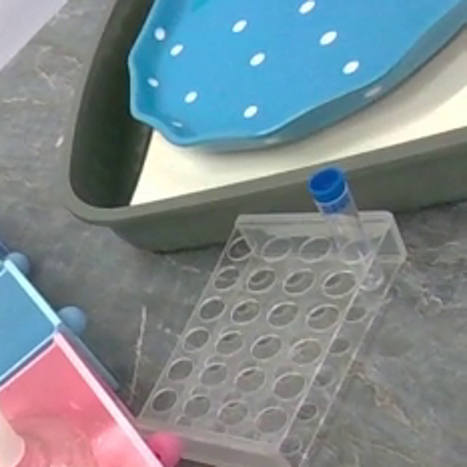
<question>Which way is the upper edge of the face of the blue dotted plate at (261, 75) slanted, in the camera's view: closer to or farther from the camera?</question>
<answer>farther from the camera</answer>
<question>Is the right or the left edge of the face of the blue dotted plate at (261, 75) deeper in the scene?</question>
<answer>the left edge</answer>
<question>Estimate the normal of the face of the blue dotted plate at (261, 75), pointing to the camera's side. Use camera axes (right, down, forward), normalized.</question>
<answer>(-0.42, -0.56, -0.71)</answer>
